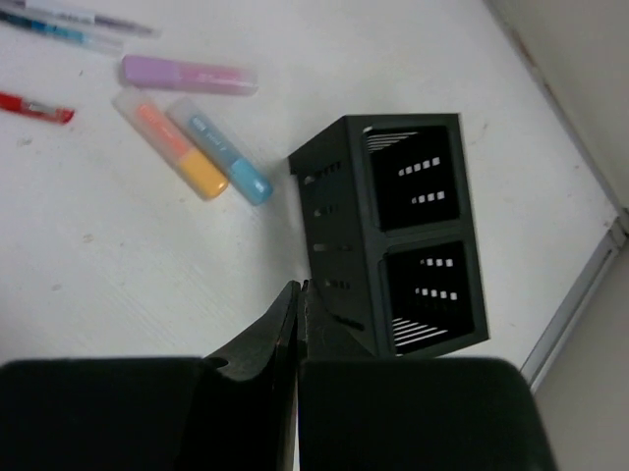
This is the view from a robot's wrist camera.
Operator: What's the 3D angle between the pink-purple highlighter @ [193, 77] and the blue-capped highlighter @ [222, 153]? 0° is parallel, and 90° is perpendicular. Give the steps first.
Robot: Ends: right [257, 83]; left [122, 70]
Axis, left to right (right, down, forward): [0.91, -0.06, 0.41]
Other ends: upper [174, 102]; lower [266, 198]
Other axis, lower to upper: [-0.68, -0.71, -0.16]
Result: 50 deg.
